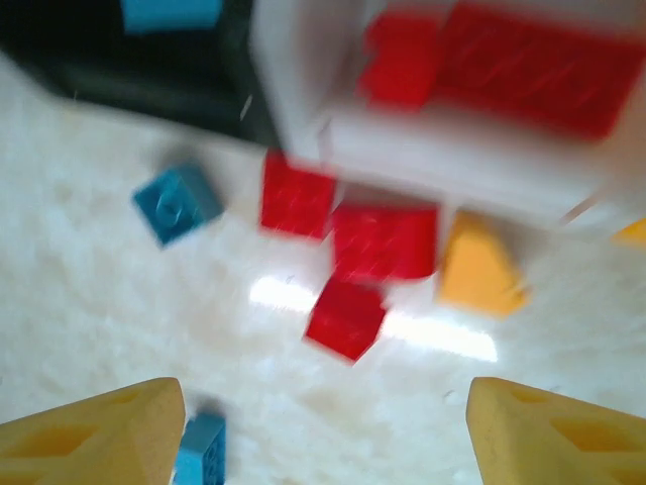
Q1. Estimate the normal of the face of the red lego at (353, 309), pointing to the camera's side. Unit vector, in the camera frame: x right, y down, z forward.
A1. [0.16, -0.54, -0.83]

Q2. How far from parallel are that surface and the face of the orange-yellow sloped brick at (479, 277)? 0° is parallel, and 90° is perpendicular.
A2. 59°.

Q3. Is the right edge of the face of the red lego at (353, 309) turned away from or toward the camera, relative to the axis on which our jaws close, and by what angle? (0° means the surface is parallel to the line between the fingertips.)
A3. Away from the camera by 9°.

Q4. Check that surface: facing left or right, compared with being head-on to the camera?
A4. Right.

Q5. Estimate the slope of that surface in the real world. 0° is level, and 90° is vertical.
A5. 58°.

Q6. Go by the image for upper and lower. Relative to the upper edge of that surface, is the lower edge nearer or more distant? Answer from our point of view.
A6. Nearer.

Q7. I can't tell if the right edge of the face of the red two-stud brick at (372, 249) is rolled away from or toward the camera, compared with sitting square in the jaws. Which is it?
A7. Toward the camera.

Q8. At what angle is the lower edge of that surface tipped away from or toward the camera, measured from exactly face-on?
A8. Away from the camera by 17°.

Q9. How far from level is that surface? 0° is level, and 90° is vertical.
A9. 5°.

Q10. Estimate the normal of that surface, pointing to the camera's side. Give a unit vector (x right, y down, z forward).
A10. [-0.23, 0.27, -0.94]

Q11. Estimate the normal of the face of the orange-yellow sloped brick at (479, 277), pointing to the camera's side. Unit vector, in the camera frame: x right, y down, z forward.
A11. [-0.28, 0.33, -0.90]

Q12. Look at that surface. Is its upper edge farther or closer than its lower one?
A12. Closer.

